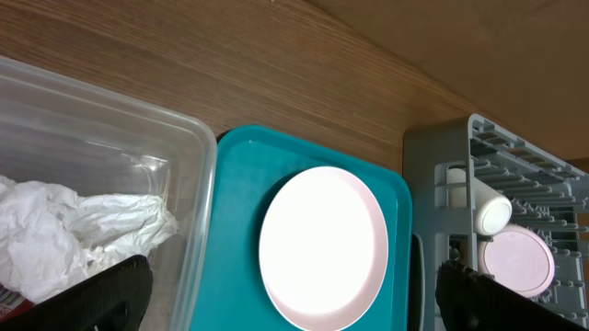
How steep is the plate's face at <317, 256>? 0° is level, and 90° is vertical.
2°
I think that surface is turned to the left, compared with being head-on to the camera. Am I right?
No
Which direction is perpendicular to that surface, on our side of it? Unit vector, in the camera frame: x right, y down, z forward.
(0.51, -0.15, -0.85)
